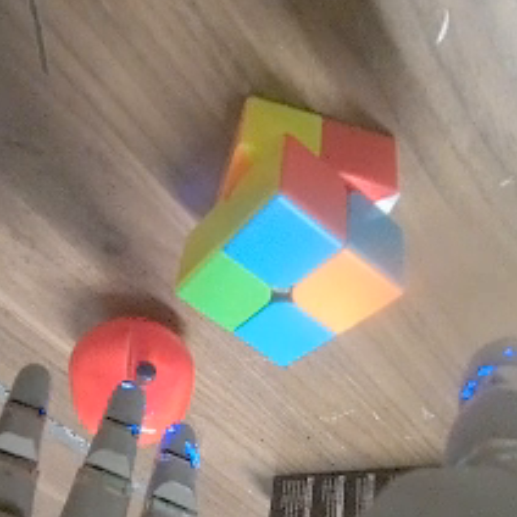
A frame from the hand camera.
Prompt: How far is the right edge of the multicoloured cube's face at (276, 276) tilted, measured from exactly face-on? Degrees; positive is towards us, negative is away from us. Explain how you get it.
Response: Normal (right, down, forward): [-0.09, 0.66, -0.75]
Result: 5

